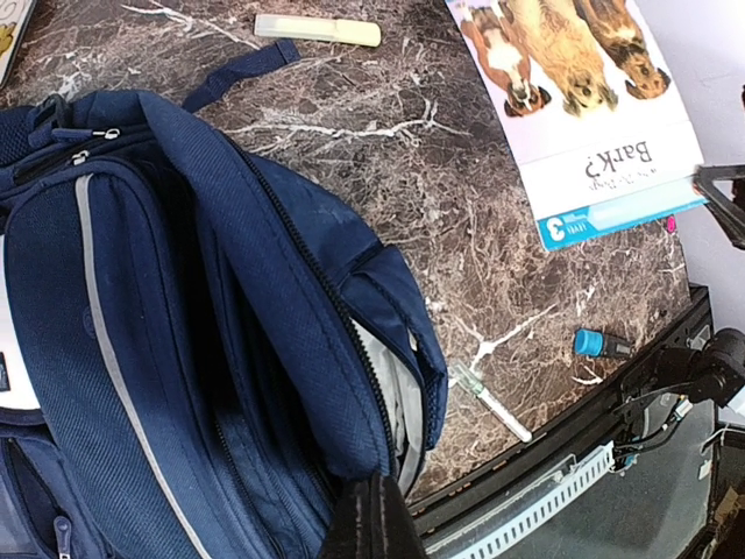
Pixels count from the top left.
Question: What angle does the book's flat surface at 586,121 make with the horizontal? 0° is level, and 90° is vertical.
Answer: 36°

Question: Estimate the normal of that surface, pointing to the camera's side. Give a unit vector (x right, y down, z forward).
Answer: (-0.28, 0.05, -0.96)

